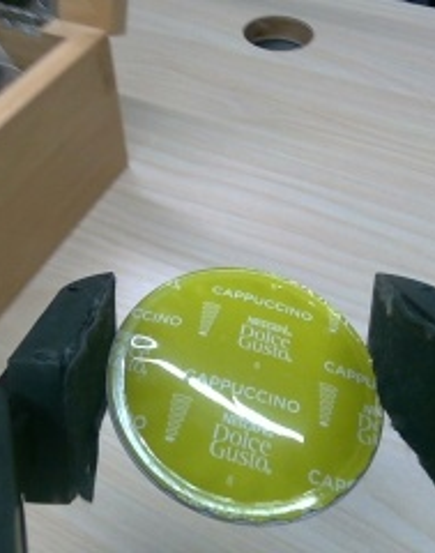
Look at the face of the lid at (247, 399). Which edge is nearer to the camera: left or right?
left

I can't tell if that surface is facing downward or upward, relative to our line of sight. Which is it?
up

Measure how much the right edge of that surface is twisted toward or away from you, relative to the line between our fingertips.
away by 4°

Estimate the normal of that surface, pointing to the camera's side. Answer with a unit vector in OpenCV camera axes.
x=0.11, y=-0.55, z=-0.83

